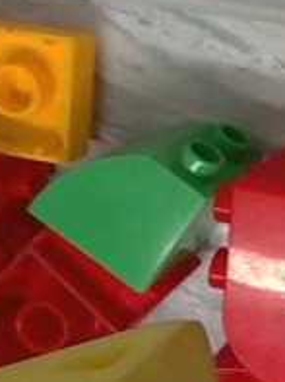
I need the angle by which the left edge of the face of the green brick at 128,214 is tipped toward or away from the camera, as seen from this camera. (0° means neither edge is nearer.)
31° away
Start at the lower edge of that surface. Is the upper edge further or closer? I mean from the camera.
closer
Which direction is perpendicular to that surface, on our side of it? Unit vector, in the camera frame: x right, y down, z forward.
(-0.48, 0.28, -0.83)
